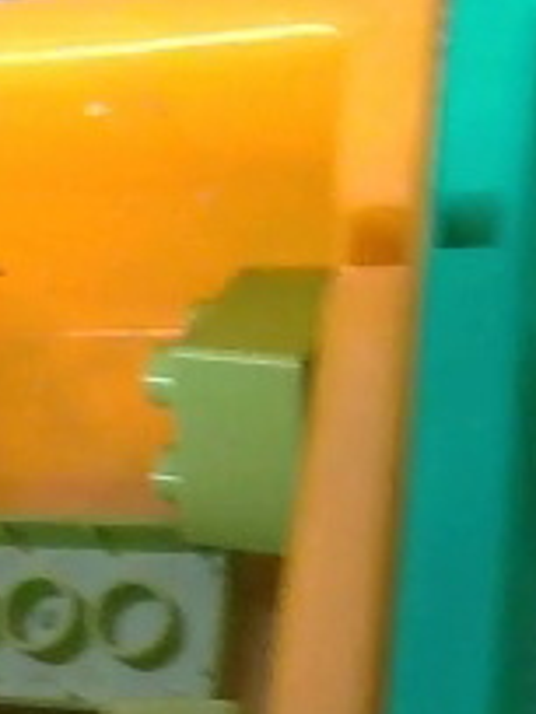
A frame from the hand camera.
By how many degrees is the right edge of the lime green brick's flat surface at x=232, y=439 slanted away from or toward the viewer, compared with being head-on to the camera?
19 deg toward

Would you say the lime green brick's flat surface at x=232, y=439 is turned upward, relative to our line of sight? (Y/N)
N

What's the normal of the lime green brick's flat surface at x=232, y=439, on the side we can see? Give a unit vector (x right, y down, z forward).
(-0.28, 0.40, -0.87)

